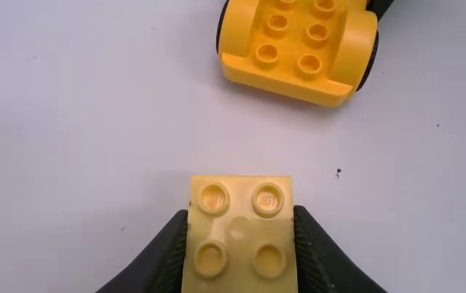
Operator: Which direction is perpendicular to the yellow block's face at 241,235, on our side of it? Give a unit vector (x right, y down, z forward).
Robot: [-0.04, -0.33, -0.94]
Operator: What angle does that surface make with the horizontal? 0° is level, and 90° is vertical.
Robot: 2 degrees.
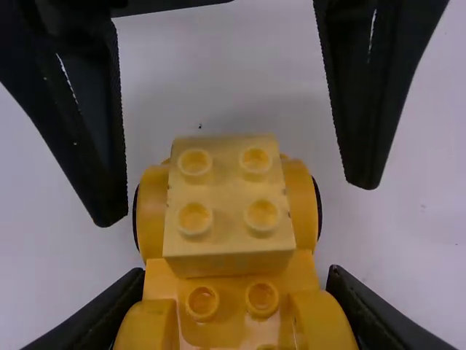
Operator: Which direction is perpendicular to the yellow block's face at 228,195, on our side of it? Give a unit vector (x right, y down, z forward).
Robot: [-0.01, -0.54, -0.84]
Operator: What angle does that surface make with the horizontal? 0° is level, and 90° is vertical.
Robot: 3 degrees.
